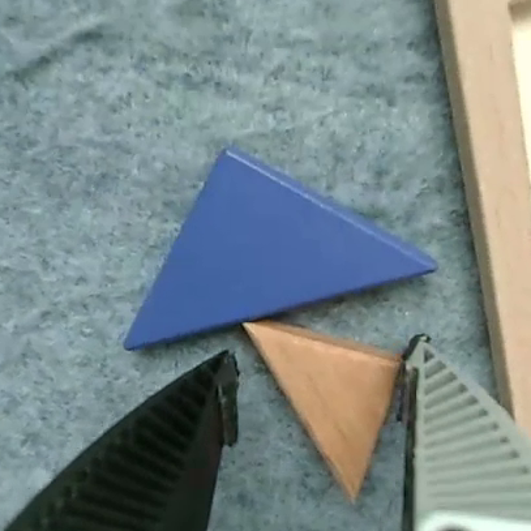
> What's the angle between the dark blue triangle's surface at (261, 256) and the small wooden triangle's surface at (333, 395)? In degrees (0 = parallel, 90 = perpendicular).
2 degrees
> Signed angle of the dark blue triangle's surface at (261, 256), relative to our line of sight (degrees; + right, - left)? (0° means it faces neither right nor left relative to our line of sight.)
-3
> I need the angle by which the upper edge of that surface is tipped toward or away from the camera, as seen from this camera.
toward by 12 degrees
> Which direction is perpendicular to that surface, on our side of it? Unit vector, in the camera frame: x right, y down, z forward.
[-0.05, 0.22, -0.97]
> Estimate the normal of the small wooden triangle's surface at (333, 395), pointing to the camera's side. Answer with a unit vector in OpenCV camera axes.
[-0.03, 0.19, -0.98]
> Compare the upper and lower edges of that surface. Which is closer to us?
upper
